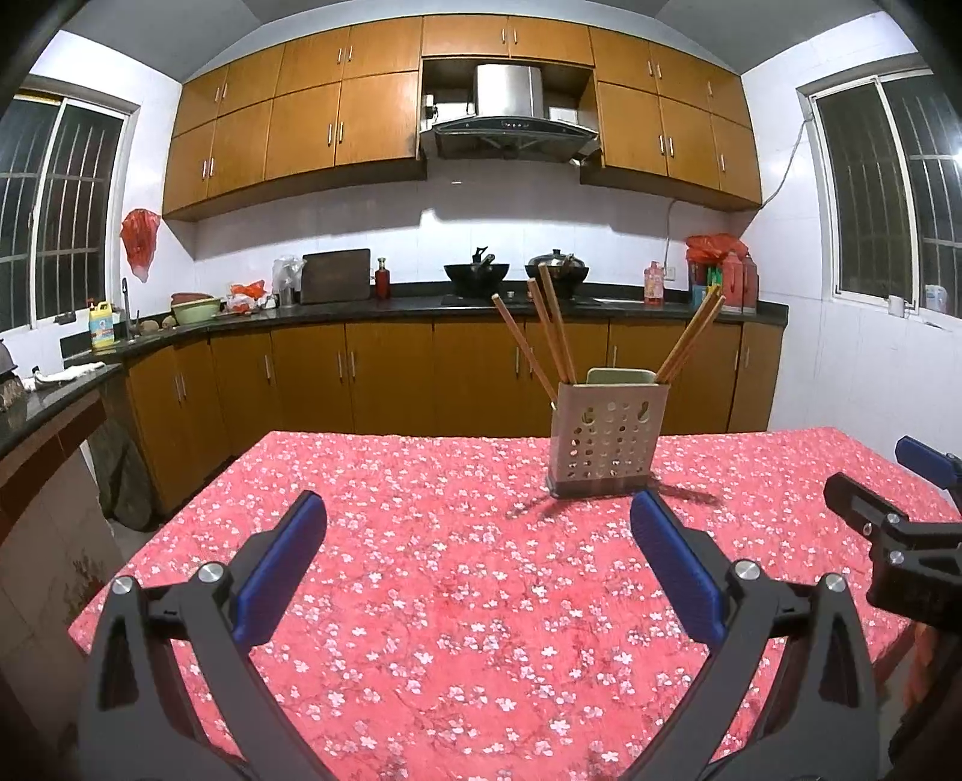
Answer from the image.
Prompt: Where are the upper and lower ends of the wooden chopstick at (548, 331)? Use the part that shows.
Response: (530, 278) and (565, 383)

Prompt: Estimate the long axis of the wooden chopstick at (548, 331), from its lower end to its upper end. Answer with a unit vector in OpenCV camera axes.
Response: [-0.37, -0.81, -0.46]

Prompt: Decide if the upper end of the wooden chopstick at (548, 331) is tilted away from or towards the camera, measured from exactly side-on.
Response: Towards

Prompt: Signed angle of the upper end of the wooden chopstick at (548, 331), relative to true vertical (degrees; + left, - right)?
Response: 20

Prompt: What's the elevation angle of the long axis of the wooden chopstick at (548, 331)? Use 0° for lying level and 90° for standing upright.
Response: 65 degrees

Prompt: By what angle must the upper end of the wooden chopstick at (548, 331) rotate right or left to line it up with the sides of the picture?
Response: Turn it right by 19 degrees

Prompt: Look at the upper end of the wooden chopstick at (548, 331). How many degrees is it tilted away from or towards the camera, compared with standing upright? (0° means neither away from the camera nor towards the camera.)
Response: Towards by 17 degrees

